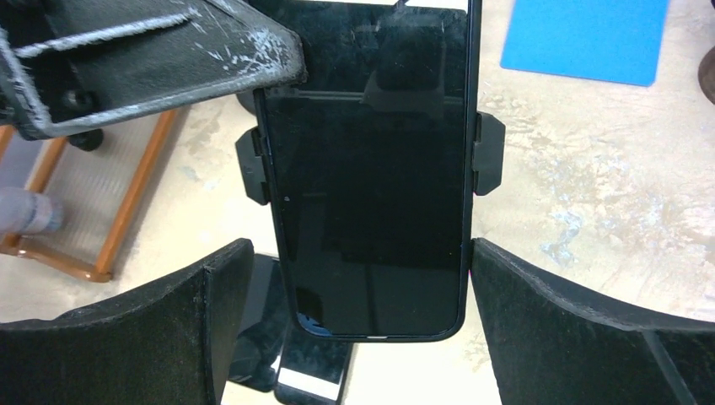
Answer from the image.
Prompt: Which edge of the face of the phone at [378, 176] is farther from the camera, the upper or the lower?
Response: lower

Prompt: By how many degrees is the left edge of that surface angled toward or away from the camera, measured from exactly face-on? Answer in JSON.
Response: {"direction": "none", "degrees": 0}

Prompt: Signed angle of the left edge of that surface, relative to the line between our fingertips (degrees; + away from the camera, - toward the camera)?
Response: 2

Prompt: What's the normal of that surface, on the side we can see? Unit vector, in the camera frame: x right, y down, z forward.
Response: [-0.05, 0.35, -0.94]

